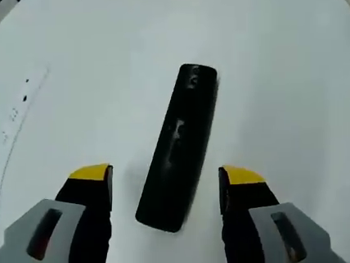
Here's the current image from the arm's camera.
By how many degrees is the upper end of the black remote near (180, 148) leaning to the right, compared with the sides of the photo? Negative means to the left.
15
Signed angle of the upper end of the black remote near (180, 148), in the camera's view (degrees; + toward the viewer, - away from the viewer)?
-10
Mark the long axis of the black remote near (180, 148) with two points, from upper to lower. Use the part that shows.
(199, 64) and (157, 228)
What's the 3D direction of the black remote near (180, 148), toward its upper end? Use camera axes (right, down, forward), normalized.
[0.25, -0.94, 0.22]
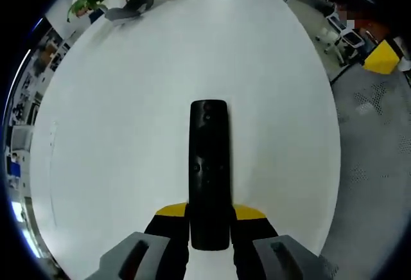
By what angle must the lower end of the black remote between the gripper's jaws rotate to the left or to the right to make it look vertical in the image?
0°
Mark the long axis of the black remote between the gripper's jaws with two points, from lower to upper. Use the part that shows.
(209, 250) and (208, 100)
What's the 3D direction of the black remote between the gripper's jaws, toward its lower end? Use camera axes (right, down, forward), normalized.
[0.00, 0.97, -0.24]
